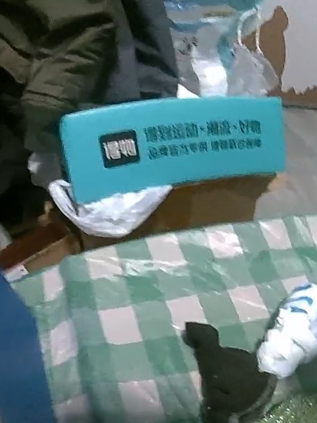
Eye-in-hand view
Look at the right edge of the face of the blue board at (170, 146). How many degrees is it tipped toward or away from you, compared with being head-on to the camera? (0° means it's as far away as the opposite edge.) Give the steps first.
Normal (right, down, forward): [0.30, 0.29, -0.91]
Result: 19° away from me
